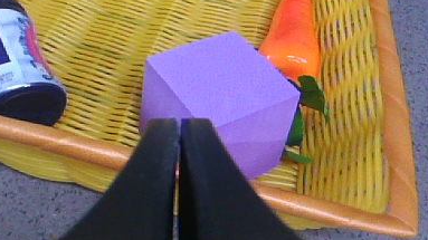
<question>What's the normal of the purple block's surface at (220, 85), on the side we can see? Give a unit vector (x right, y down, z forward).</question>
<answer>[0.12, -0.68, -0.72]</answer>
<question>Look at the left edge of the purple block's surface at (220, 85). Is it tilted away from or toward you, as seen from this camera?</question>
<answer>toward</answer>
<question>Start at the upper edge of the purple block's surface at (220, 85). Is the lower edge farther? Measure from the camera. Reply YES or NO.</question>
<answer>NO</answer>
